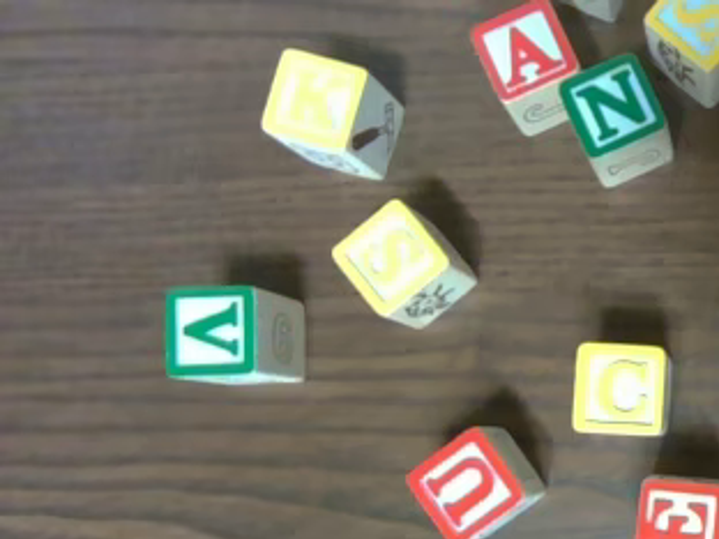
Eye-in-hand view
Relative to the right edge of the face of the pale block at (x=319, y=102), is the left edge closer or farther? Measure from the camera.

Farther

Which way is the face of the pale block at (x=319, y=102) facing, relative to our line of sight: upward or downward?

Upward

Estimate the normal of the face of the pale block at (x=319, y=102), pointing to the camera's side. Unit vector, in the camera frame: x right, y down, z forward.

(-0.45, -0.17, -0.88)

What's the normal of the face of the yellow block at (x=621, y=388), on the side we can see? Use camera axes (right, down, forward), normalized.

(-0.45, -0.17, -0.88)

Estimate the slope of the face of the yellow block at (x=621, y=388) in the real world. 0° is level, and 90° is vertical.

2°

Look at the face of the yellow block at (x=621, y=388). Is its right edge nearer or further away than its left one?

Nearer

